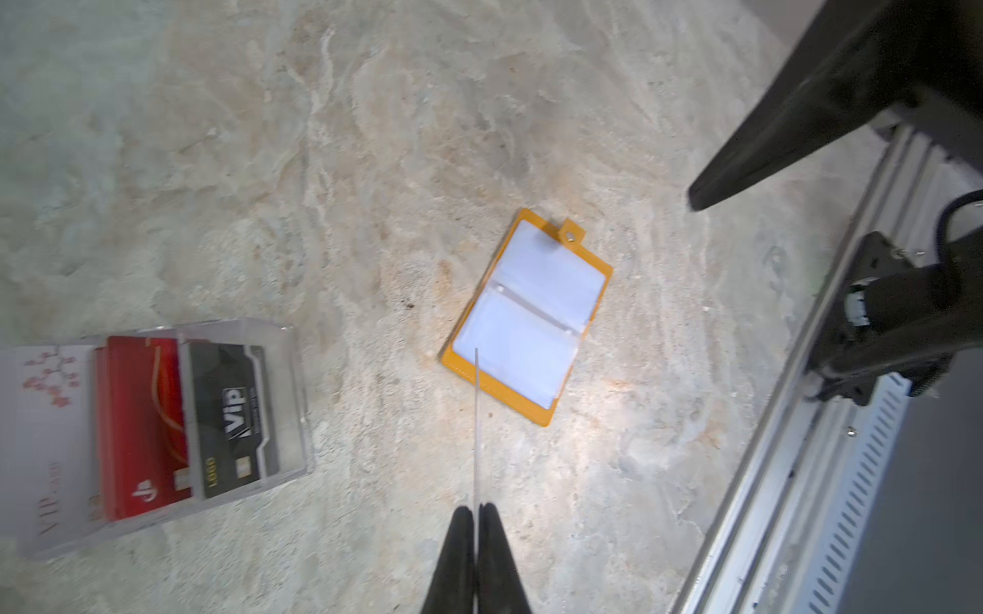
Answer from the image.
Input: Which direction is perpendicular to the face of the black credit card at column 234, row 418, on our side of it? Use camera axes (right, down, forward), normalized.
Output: (0.95, -0.28, -0.14)
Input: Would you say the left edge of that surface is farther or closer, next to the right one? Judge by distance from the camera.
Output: closer
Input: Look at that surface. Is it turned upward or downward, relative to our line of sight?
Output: up
